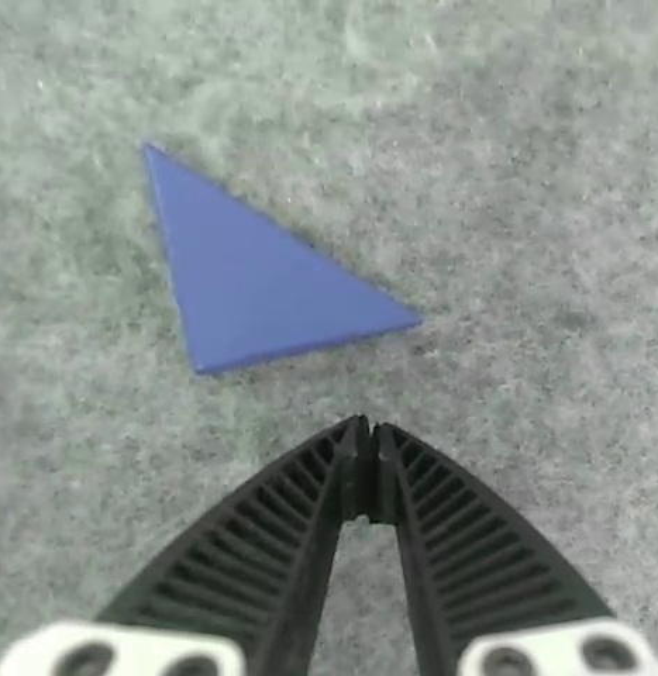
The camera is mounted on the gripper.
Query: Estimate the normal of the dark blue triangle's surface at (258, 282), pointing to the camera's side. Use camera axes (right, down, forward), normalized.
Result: (0.06, -0.08, -0.99)
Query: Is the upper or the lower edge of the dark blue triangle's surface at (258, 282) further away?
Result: Upper
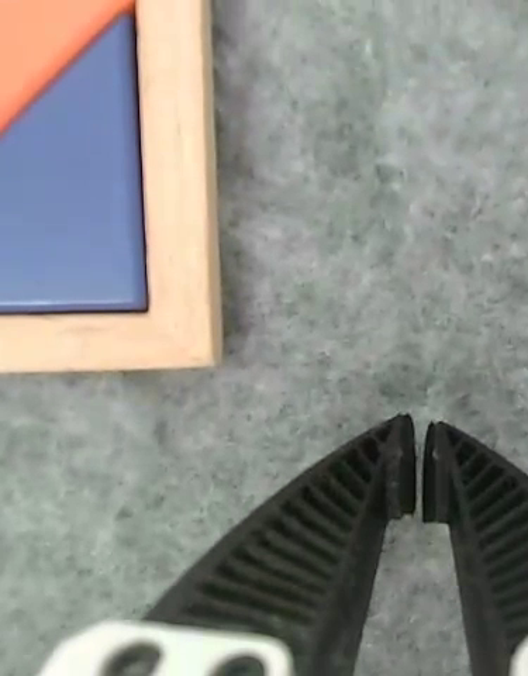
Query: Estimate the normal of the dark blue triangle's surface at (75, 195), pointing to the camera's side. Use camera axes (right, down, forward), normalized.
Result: (-0.12, 0.09, -0.99)
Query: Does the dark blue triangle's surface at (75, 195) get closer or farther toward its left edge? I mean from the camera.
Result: Farther
